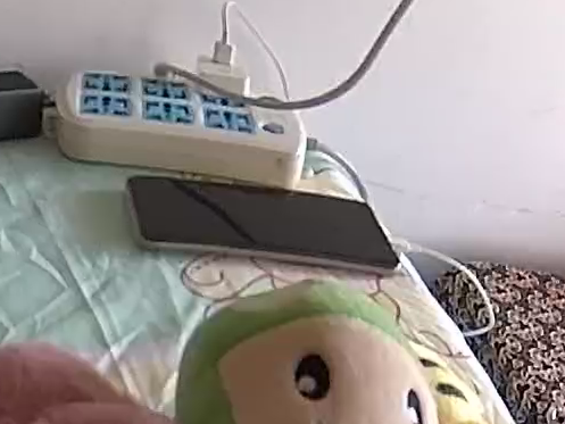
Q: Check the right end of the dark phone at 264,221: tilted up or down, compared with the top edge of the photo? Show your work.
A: Ends: right 400,245; left 126,206
Result: down
